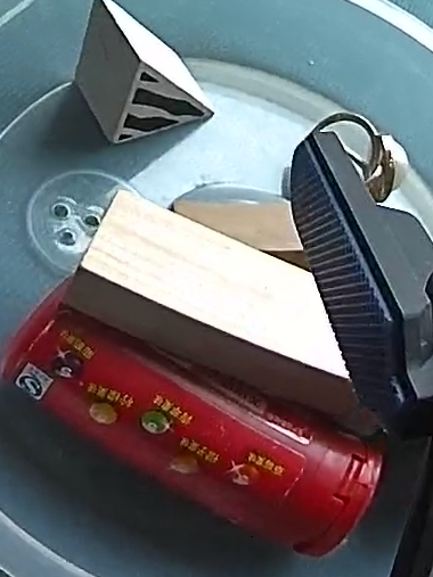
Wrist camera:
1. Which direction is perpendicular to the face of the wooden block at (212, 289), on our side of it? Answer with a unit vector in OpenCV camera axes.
(0.39, -0.60, -0.70)
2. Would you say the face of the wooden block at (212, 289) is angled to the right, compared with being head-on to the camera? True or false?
True
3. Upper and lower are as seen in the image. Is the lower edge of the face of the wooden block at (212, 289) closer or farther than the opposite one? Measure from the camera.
Closer
